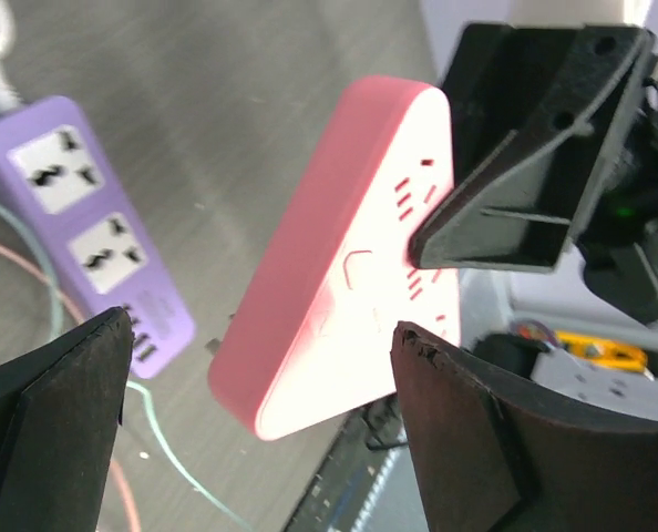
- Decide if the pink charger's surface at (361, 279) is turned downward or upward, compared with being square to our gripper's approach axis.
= upward
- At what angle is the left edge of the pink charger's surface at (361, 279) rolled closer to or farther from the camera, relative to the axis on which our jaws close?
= closer to the camera by 38°
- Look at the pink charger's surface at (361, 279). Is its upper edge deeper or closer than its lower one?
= closer
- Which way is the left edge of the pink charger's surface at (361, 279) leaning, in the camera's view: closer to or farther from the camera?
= closer to the camera
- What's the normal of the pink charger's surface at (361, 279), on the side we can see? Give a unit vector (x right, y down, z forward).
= (0.69, 0.35, -0.63)
